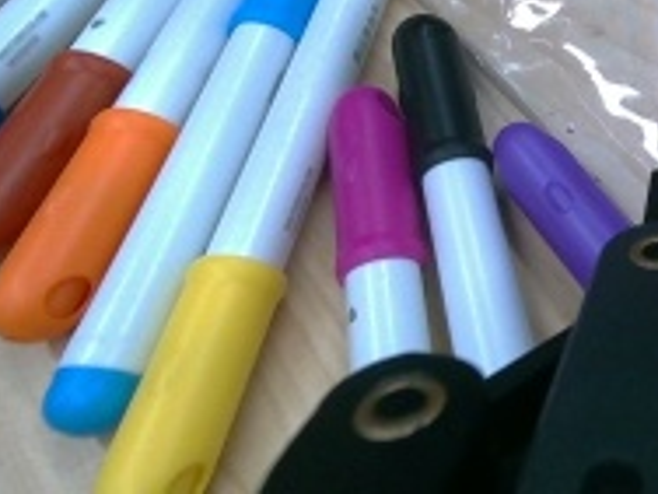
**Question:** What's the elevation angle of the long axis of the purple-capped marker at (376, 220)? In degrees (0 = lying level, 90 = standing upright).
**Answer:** 0°

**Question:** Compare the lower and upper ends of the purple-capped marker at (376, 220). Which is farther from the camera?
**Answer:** the upper end

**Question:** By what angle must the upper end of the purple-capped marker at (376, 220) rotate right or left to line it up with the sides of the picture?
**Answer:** turn it 8° right

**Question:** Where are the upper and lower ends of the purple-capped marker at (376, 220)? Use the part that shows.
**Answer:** (357, 86) and (395, 359)

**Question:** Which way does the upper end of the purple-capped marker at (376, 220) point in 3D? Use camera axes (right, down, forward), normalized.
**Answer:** x=-0.12, y=-0.87, z=0.47

